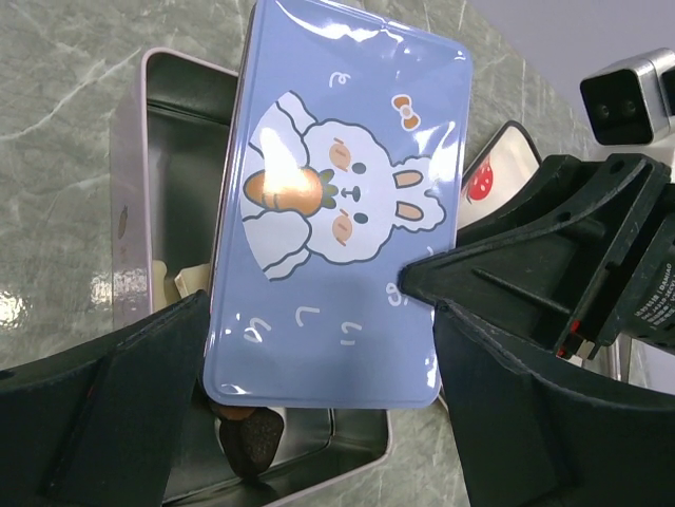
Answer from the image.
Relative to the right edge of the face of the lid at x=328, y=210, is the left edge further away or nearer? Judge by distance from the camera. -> Nearer
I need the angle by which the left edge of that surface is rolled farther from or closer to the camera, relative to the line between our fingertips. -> 19 deg closer to the camera
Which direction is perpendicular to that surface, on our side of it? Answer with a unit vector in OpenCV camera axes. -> (0.31, -0.06, -0.95)
